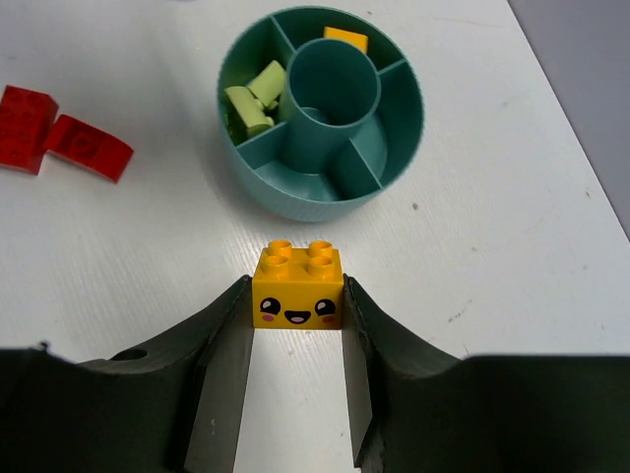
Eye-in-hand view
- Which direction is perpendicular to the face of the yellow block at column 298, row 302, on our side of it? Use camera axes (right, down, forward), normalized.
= x=0.00, y=0.34, z=-0.94
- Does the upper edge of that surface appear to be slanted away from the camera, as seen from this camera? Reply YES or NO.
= NO
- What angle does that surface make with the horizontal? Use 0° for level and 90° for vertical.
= 31°
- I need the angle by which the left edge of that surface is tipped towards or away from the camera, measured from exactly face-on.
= away by 2°
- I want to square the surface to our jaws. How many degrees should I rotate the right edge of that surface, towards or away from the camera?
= 0°
